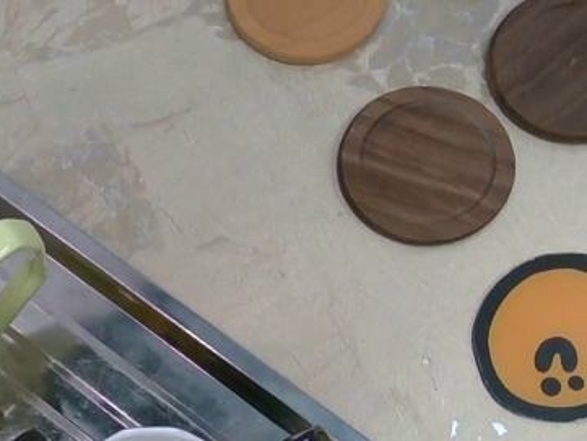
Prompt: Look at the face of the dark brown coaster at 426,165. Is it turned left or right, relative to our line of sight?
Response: right

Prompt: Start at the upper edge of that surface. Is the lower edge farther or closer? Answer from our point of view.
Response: closer

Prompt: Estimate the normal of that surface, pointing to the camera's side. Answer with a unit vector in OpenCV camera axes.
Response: (0.20, -0.40, -0.89)

